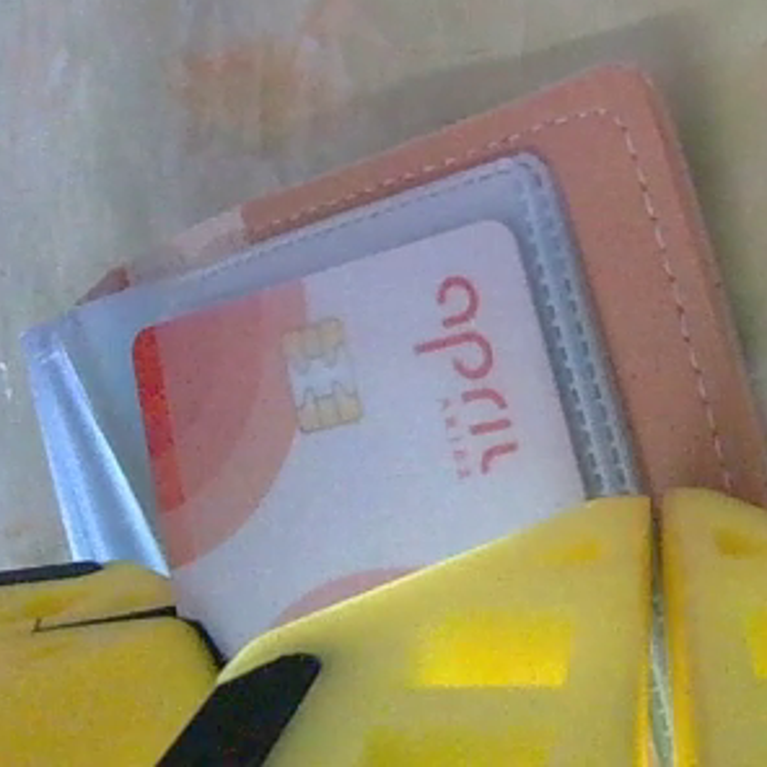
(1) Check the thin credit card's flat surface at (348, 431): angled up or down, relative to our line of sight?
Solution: down
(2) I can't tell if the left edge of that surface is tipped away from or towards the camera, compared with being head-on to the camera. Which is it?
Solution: away
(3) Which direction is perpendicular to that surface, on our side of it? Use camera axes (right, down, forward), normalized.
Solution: x=-0.61, y=0.14, z=-0.78
